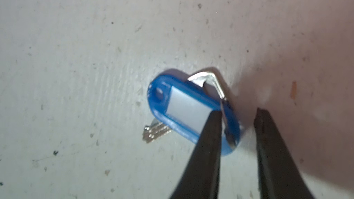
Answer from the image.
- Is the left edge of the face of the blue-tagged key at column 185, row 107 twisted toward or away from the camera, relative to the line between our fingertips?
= Away
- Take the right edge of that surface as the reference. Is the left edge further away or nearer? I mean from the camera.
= Further away
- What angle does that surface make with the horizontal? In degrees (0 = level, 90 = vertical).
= 1°
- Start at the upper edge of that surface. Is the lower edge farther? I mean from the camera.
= Yes
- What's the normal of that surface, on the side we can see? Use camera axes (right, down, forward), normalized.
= (-0.49, 0.40, -0.78)
